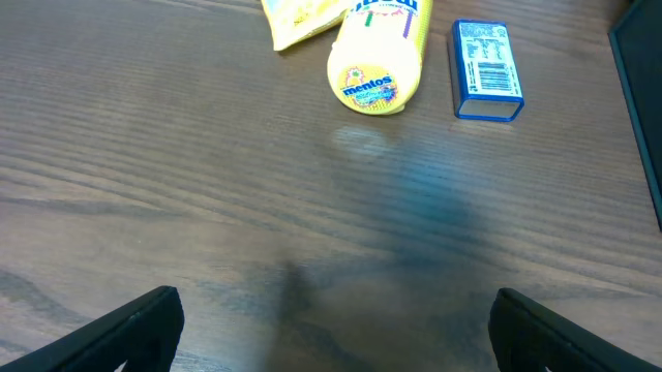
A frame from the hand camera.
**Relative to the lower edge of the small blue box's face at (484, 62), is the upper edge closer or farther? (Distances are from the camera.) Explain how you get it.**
Normal (right, down, forward): [-0.02, -0.46, -0.89]
Result: farther

